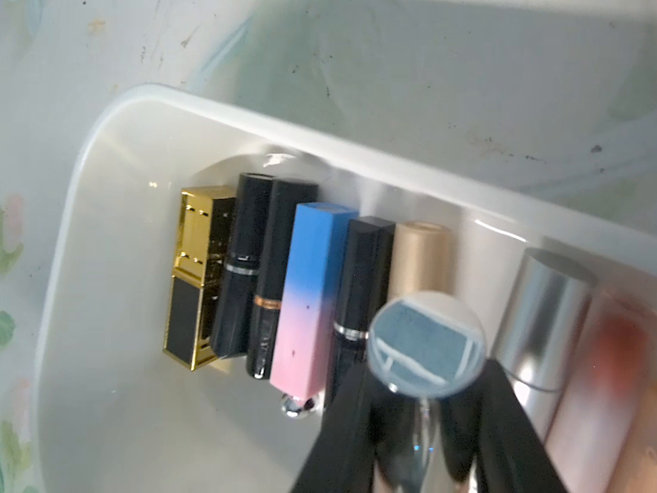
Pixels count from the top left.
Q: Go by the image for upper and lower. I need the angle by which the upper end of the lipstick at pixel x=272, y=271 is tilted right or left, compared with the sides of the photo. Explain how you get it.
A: Ends: upper x=288, y=177; lower x=254, y=378
Result: right by 10 degrees
